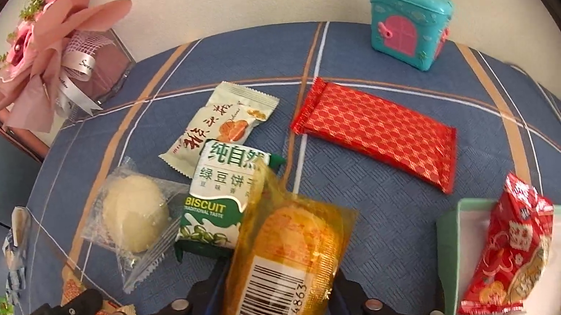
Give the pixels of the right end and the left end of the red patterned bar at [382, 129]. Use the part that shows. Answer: [461, 168] and [297, 100]
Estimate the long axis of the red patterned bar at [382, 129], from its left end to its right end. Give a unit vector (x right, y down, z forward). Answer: (0.87, 0.33, -0.36)
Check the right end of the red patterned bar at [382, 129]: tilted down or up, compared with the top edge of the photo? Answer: down
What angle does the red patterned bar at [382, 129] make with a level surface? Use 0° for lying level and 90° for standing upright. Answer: 3°
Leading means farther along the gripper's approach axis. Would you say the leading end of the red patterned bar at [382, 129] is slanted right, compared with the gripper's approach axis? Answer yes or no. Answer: no
